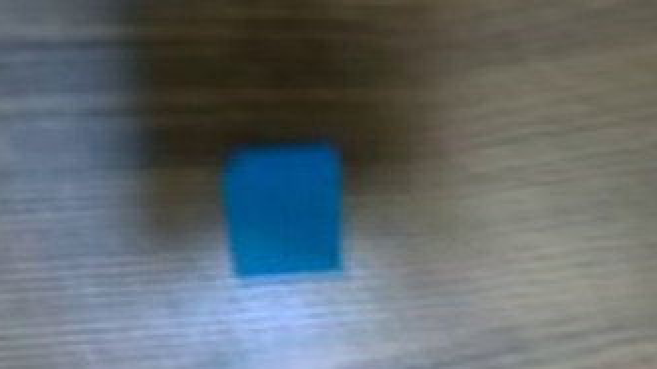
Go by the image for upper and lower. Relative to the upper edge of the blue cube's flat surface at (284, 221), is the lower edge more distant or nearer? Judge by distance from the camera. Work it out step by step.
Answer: Normal (right, down, forward): x=0.01, y=0.16, z=-0.99
Result: More distant.
